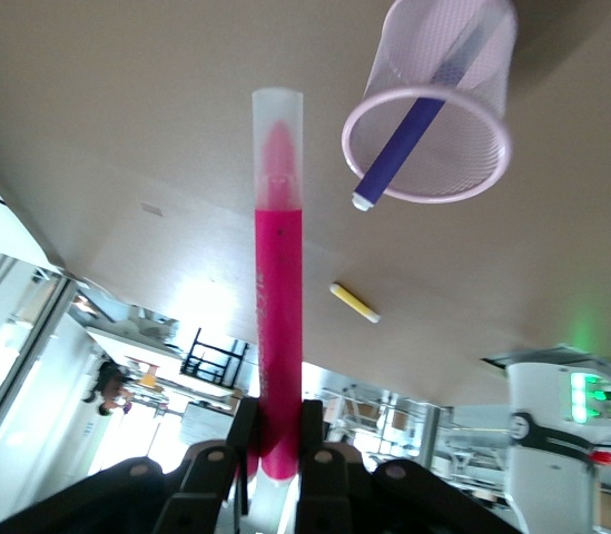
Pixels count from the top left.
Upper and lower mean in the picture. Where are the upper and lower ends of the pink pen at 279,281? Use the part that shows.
275,88 and 282,480
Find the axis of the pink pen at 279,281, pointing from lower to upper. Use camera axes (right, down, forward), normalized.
[0.00, -0.97, -0.22]
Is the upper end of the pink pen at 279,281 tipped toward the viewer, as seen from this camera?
Yes
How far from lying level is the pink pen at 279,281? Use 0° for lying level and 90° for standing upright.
50°
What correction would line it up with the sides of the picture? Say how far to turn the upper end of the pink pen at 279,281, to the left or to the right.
Turn it 1° right
